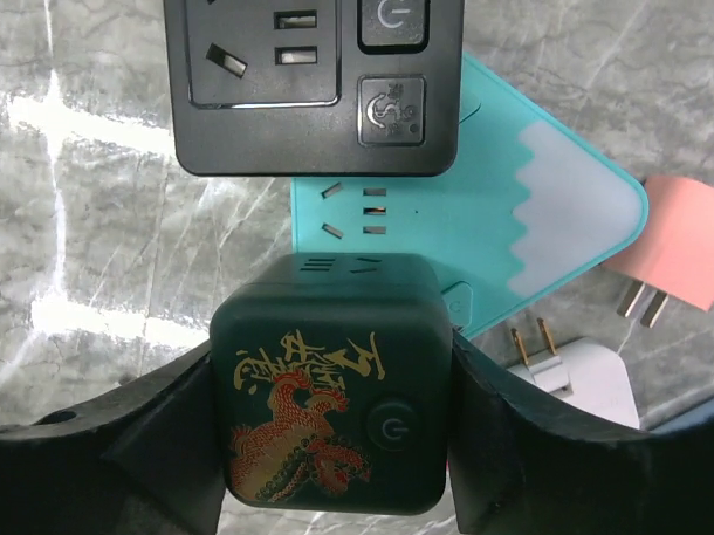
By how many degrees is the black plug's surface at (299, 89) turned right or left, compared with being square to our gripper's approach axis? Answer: 4° left
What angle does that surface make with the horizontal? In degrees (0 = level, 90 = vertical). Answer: 9°
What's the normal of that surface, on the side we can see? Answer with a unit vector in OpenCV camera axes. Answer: x=-0.06, y=0.18, z=-0.98
